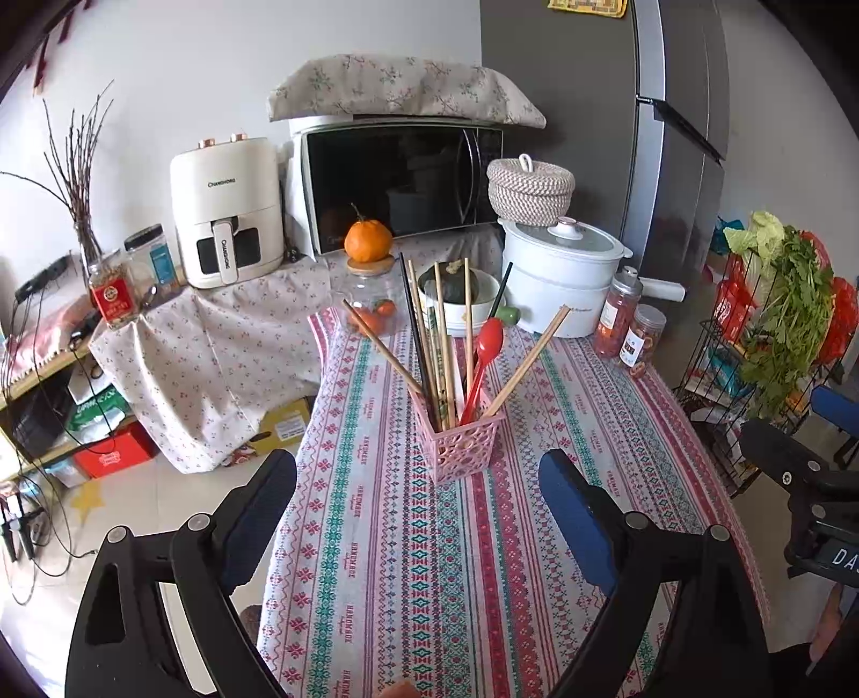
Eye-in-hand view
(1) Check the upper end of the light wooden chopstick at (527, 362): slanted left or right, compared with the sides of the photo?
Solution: right
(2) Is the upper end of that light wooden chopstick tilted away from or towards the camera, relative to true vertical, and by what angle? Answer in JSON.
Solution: {"direction": "away", "degrees": 23}
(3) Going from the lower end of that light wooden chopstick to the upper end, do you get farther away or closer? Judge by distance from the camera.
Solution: closer
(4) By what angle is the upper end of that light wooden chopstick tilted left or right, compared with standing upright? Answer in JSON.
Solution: {"direction": "right", "degrees": 24}
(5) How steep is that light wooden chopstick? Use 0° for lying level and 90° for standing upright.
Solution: 59°
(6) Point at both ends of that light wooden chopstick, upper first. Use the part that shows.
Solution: (567, 306) and (485, 417)
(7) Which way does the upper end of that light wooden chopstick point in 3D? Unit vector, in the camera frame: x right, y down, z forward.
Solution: (0.49, -0.80, -0.35)
